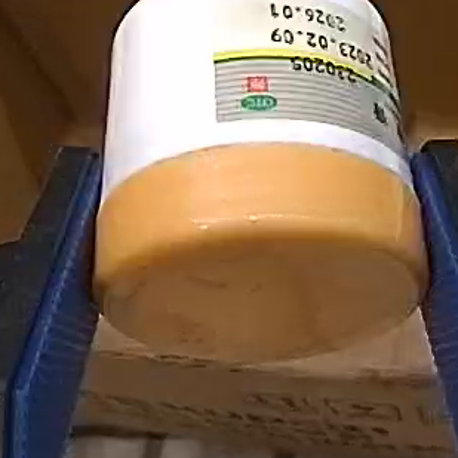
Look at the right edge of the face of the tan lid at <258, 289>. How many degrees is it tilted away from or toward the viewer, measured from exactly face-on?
3° away from the viewer
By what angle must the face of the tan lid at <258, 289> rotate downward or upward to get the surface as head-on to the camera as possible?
Turn it 64° upward
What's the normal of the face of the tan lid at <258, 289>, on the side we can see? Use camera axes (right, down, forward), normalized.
(0.01, 0.87, -0.49)
